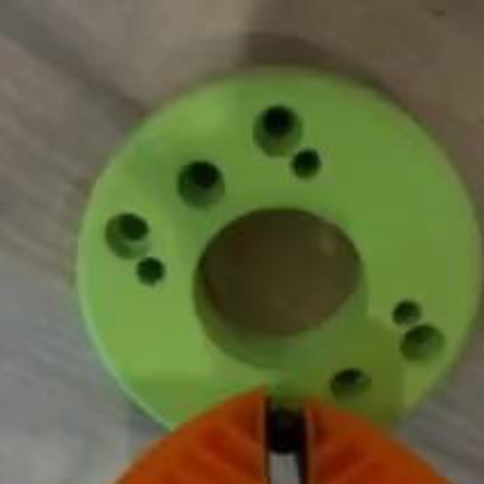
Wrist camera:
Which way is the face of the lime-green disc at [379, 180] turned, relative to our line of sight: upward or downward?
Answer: down
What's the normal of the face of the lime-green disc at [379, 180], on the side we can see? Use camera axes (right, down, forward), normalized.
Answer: [-0.02, 0.25, -0.97]
